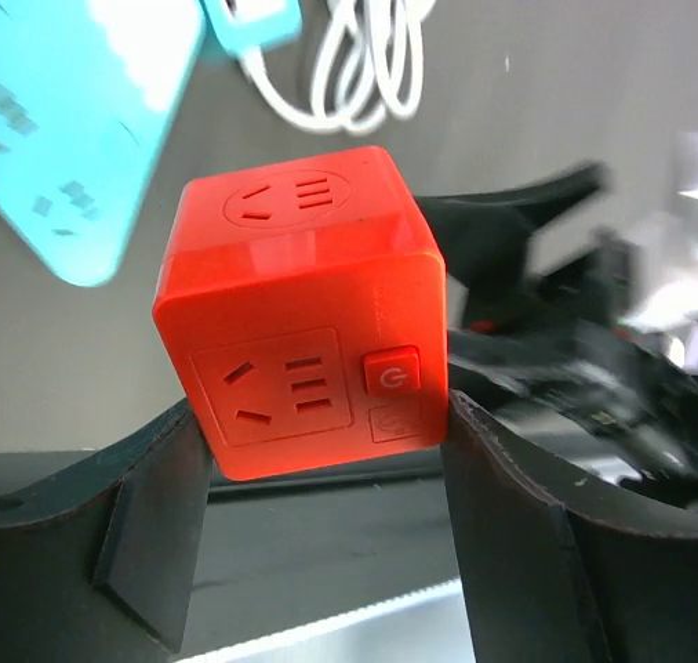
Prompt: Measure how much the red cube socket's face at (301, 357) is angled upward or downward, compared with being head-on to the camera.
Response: 39 degrees down

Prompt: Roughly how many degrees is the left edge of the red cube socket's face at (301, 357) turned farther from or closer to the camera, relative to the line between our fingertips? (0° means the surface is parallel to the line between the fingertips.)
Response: 7 degrees closer

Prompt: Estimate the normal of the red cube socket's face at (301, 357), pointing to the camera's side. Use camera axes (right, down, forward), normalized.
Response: x=0.14, y=0.59, z=-0.79

